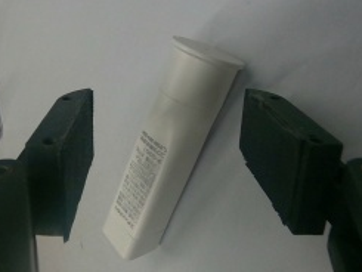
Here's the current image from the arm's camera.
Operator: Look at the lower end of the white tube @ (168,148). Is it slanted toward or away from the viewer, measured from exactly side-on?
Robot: Away from the viewer
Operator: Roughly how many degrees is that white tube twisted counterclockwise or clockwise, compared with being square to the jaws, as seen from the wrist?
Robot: Clockwise by 21°
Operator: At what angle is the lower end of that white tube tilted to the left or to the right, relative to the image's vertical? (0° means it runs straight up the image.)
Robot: To the left by 24°
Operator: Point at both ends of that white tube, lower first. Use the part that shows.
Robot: (119,256) and (214,47)
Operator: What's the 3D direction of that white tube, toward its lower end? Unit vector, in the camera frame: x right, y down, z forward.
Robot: (-0.40, 0.85, 0.34)
